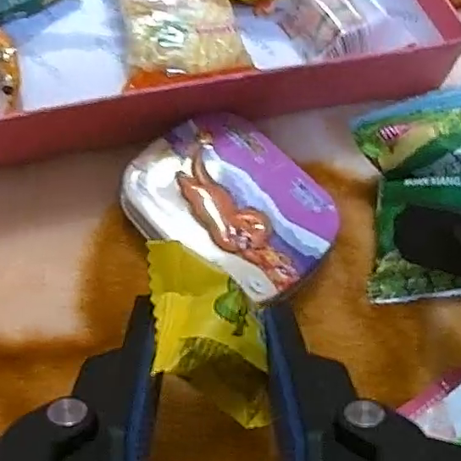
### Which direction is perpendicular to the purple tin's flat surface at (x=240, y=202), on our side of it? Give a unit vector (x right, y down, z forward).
(0.15, -0.44, -0.88)

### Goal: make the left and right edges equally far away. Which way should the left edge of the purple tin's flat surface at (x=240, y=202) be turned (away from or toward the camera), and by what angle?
Turn it 11° away from the camera.

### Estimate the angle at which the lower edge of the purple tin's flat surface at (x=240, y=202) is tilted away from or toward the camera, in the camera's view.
30° toward the camera.

